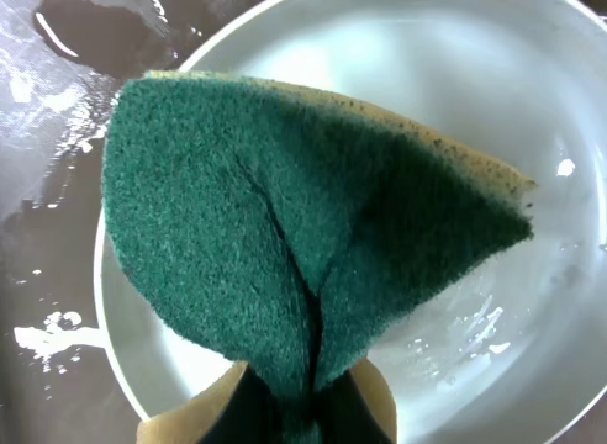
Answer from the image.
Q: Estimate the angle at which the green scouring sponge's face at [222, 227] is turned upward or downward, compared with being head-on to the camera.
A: 7 degrees down
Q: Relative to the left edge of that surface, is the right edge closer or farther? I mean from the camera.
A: closer
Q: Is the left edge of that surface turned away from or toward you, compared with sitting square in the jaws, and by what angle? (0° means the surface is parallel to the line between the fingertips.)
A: 8 degrees away
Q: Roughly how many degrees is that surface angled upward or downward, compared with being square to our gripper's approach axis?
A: 20 degrees up
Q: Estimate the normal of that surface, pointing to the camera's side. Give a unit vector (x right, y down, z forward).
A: (-0.13, 0.10, -0.99)
